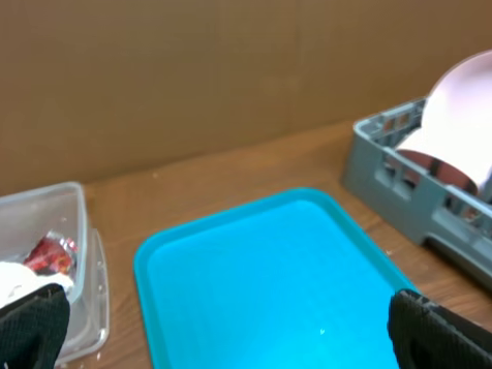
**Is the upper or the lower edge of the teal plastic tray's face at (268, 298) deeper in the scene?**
The upper edge.

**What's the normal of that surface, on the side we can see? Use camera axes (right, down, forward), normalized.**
[-0.03, -0.76, -0.65]

